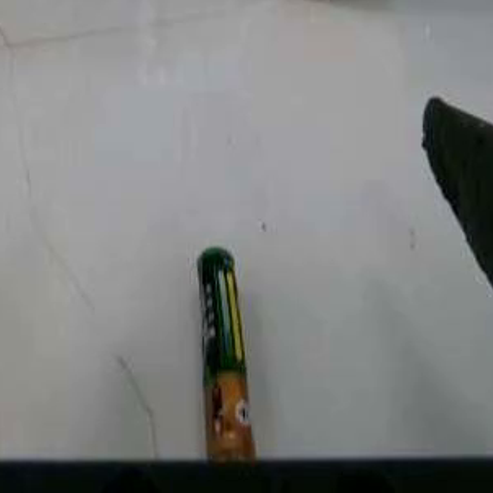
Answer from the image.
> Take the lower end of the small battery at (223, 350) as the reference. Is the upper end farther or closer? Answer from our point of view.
farther
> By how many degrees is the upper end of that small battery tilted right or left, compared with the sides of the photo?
left by 5°
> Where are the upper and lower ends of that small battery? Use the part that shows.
(213, 248) and (233, 461)
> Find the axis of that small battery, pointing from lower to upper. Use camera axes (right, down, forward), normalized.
[-0.13, -0.76, 0.64]
